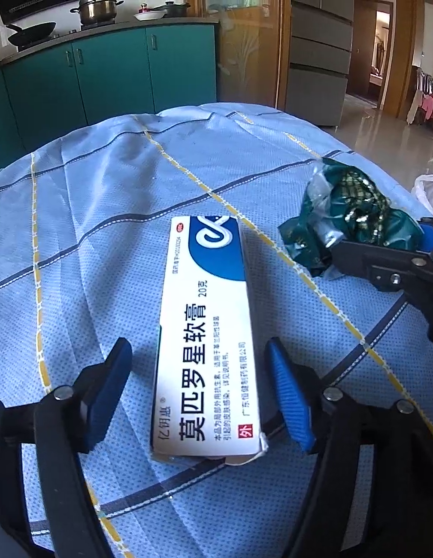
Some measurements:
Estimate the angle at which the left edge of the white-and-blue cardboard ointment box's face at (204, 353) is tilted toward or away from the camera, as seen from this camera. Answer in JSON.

{"direction": "away", "degrees": 2}

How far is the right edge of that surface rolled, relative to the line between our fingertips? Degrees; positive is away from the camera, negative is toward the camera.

-4

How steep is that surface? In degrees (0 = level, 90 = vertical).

2°.

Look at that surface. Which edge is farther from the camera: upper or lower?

The upper edge.

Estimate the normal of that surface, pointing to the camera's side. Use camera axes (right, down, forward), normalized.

(-0.01, -0.63, -0.77)

